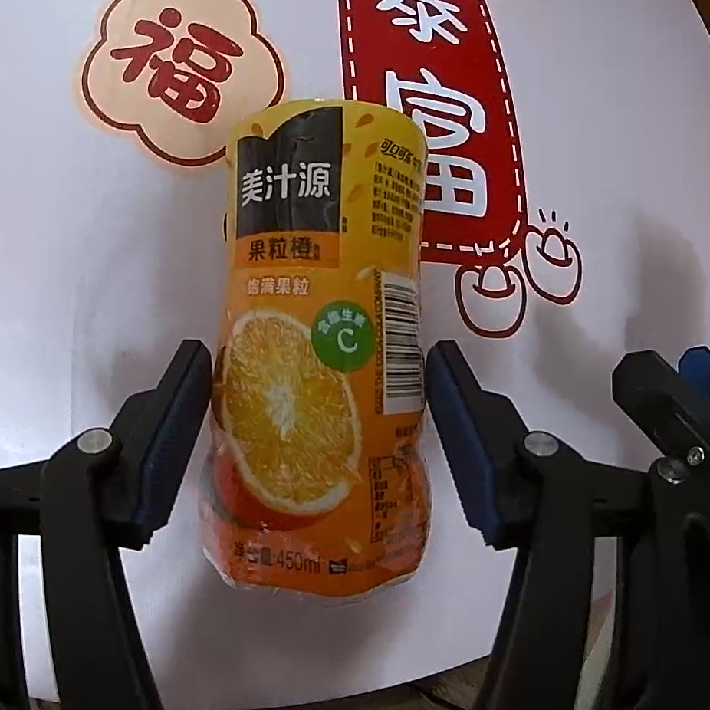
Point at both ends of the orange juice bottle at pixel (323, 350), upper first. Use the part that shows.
(324, 101) and (319, 596)
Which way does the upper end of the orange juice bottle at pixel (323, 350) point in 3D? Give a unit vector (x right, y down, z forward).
(0.00, -1.00, 0.05)
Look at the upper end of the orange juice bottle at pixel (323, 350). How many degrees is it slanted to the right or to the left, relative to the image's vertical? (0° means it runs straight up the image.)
to the right by 1 degree
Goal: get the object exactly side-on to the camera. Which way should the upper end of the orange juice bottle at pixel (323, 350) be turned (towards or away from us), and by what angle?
turn it towards us by 4 degrees
